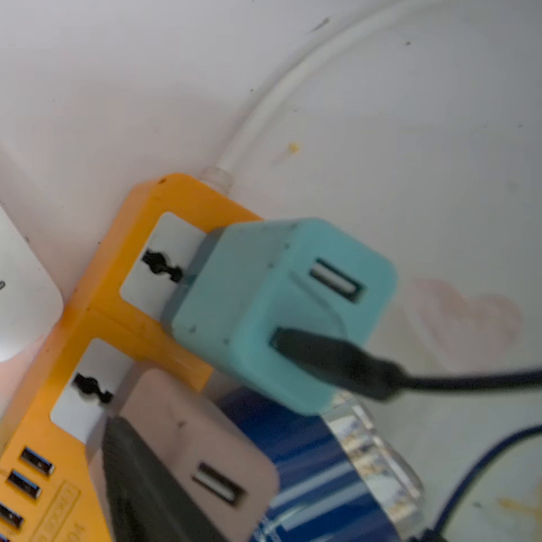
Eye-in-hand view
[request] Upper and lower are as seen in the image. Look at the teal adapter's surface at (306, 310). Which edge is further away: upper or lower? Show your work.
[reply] Normal (right, down, forward): [0.52, 0.07, -0.85]
Result: The lower edge.
